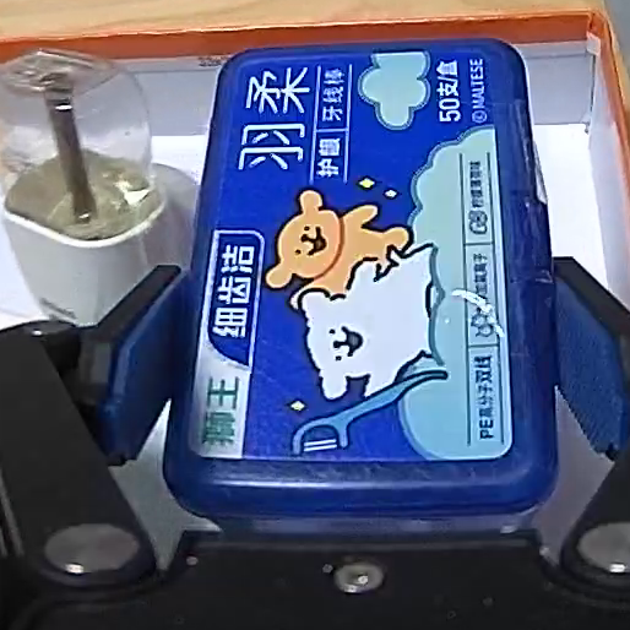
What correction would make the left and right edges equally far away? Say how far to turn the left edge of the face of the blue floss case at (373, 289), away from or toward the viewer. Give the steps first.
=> Normal (right, down, forward): (-0.13, -0.44, -0.89)
Result: Turn it 5° toward the viewer
